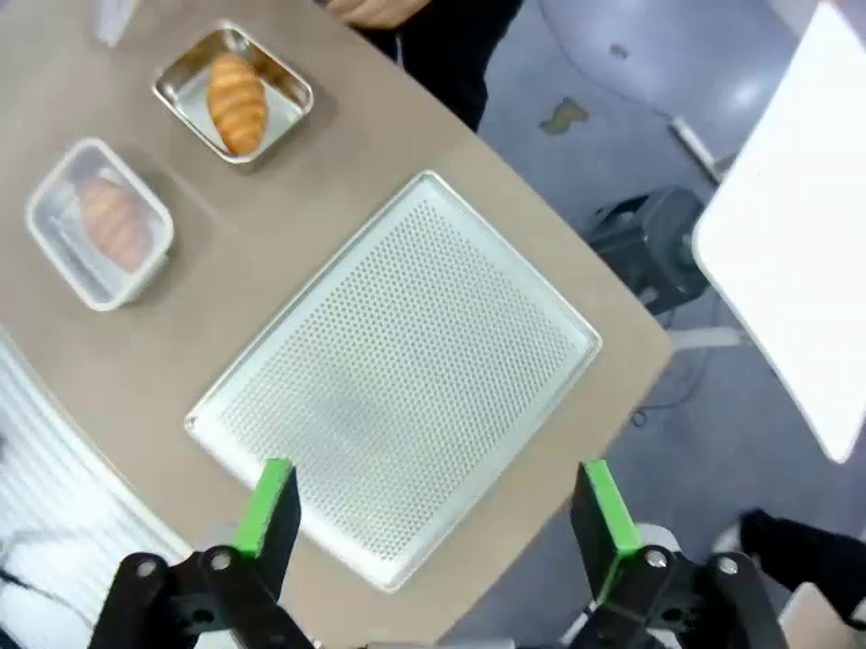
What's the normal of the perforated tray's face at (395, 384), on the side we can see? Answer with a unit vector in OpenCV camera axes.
x=0.19, y=-0.08, z=-0.98
